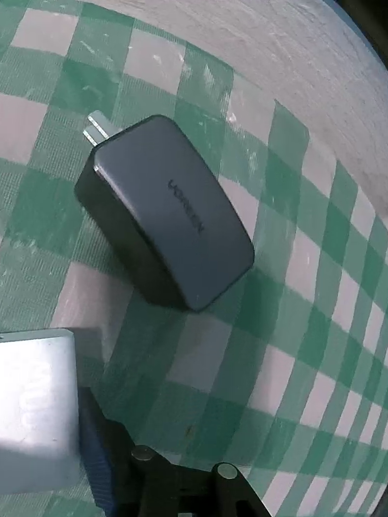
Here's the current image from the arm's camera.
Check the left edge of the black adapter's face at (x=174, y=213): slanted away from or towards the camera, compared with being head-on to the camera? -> Towards.
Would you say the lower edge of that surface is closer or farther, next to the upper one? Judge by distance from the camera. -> Closer.
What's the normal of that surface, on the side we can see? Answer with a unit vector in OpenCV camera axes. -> (0.54, -0.10, -0.84)
